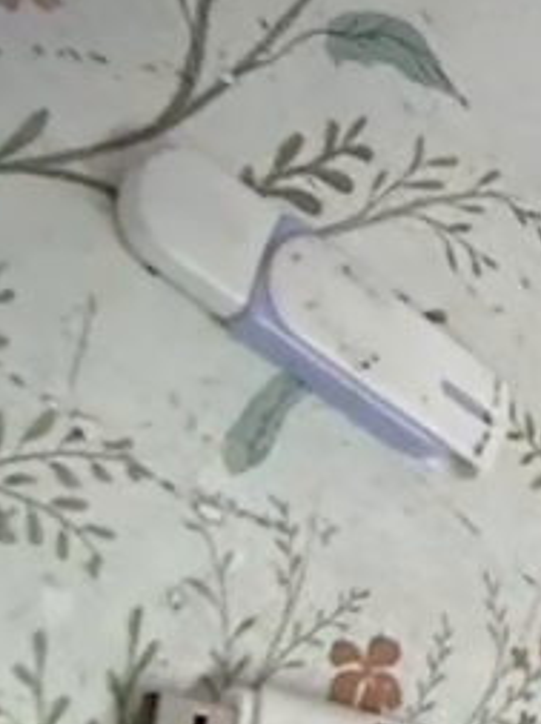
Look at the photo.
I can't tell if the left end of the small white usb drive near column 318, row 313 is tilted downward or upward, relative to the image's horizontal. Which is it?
up

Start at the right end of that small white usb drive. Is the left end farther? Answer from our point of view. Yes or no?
no

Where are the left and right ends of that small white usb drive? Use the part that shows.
column 129, row 168 and column 493, row 447

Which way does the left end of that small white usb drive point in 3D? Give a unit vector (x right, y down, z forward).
[-0.75, -0.55, -0.38]

